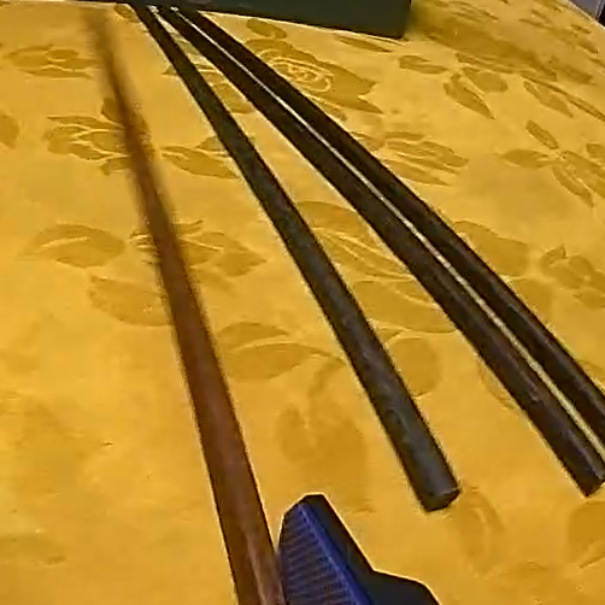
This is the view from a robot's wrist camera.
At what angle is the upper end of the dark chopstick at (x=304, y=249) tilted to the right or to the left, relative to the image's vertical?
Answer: To the left by 32 degrees
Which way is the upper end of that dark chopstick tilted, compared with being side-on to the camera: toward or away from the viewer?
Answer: Away from the viewer
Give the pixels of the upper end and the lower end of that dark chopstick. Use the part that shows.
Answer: (x=139, y=6) and (x=446, y=506)
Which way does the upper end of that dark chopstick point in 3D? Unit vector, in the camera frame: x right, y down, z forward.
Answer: [-0.38, -0.68, 0.62]
